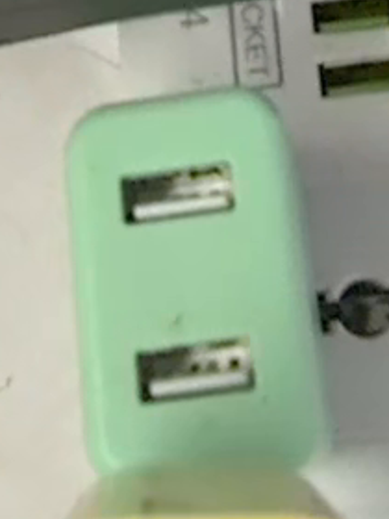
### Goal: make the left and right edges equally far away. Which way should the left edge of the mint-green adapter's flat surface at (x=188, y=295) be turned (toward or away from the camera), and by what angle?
turn it 1 degree away from the camera

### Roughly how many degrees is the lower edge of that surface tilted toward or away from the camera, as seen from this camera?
7 degrees toward the camera

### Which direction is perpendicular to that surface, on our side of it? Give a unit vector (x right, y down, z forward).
(0.02, -0.15, -0.99)

